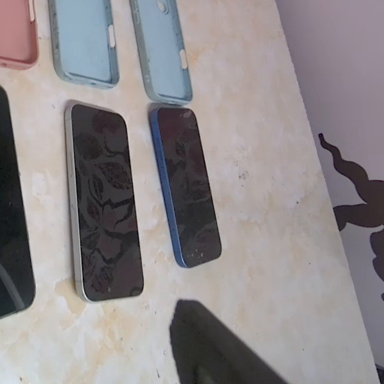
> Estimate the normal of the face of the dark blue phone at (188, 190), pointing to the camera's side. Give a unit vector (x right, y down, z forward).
[0.84, -0.11, -0.53]
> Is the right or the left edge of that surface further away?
the right edge
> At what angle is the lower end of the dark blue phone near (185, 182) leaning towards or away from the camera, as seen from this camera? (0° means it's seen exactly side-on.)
towards the camera by 2°
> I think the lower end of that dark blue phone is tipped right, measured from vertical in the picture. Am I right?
yep
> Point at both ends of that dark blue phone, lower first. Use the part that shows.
(200, 267) and (172, 104)
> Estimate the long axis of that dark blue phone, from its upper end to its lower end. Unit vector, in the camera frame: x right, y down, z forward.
[0.13, 0.99, 0.00]
